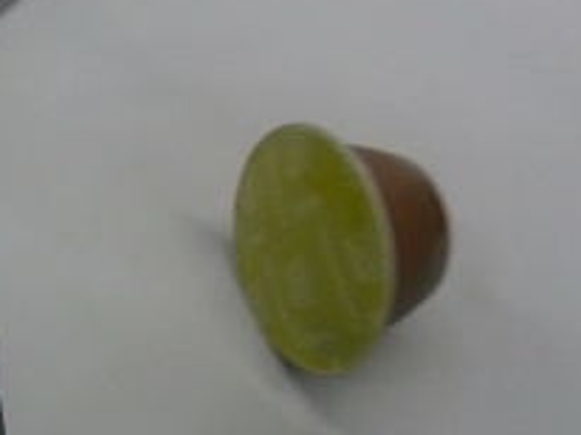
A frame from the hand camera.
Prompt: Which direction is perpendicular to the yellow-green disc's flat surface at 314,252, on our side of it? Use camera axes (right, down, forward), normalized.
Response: (-0.73, 0.07, -0.68)

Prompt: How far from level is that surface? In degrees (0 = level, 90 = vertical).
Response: 65 deg

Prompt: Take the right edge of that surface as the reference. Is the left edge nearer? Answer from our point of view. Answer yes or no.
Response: No

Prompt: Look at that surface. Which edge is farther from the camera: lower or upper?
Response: Lower

